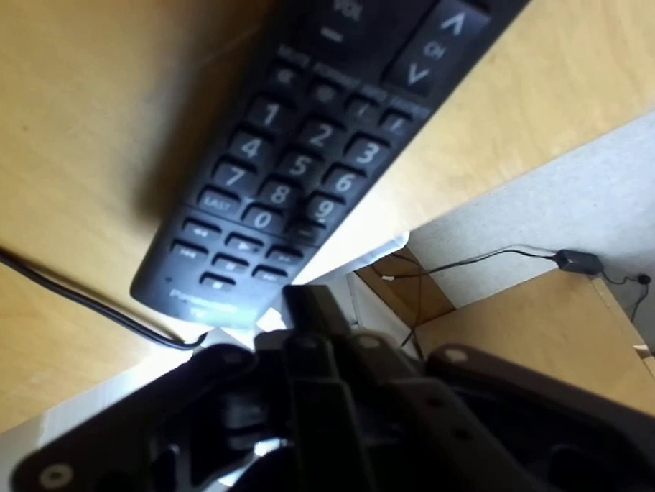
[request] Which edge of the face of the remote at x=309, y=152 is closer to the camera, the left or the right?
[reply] The left edge
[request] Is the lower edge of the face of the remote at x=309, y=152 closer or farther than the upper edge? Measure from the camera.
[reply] Farther
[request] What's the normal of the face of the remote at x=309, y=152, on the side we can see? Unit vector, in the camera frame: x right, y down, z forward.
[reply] [0.13, 0.71, -0.70]
